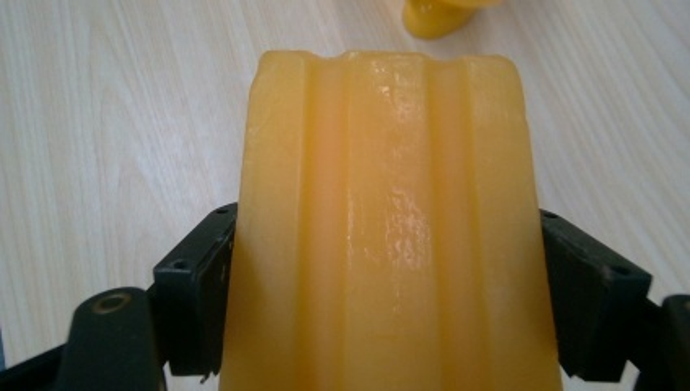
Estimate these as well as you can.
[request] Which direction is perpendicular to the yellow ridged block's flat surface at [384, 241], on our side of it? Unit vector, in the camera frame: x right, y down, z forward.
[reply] (0.01, -0.26, -0.97)
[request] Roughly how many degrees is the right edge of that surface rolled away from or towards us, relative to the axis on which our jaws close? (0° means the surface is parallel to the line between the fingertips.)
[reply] 0°.
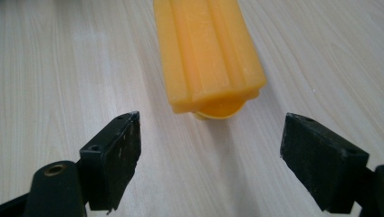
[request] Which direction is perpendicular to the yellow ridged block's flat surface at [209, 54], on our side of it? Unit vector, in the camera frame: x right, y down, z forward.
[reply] (-0.07, -0.34, -0.94)
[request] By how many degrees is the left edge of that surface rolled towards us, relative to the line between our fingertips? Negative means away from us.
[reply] -5
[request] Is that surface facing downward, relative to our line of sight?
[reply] Nope.
